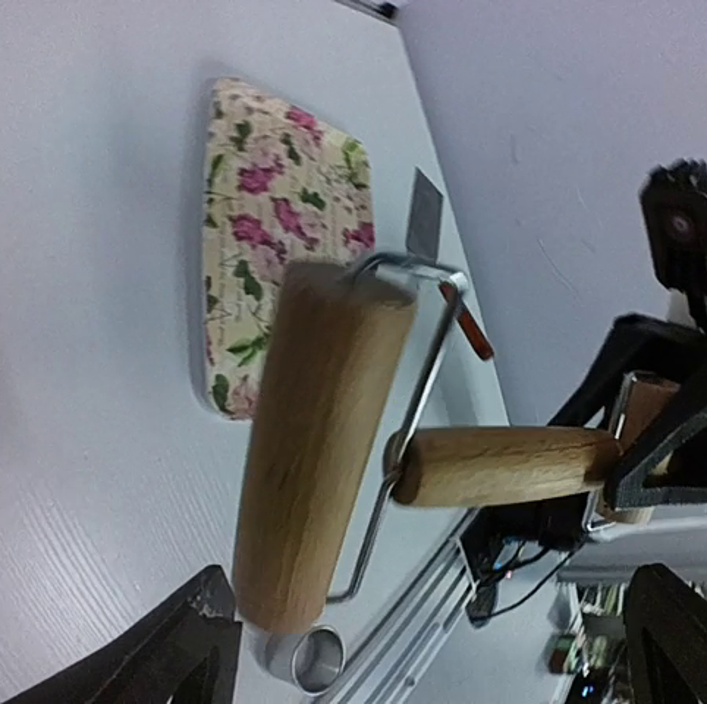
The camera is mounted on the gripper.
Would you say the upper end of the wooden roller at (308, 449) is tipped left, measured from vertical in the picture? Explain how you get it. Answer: Ends: upper (356, 270); lower (269, 630)
Result: Nope.
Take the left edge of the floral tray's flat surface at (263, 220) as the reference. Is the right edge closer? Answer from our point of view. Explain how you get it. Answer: Normal (right, down, forward): [0.75, -0.14, -0.64]
Result: Nope.
